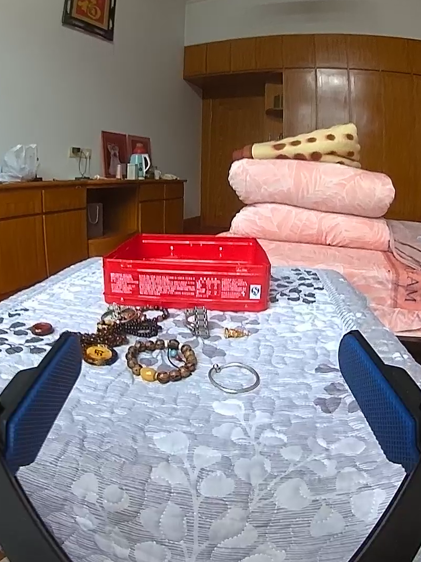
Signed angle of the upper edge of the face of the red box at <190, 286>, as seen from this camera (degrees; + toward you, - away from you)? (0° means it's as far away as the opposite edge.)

17

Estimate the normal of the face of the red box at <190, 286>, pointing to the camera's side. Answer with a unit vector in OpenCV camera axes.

(-0.03, 0.28, -0.96)

